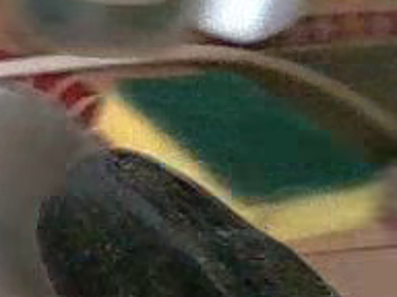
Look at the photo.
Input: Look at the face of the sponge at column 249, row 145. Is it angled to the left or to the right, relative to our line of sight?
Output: to the right
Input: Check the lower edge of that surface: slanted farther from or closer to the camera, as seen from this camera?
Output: closer to the camera
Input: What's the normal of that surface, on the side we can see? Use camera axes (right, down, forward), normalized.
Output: [0.28, -0.79, -0.55]
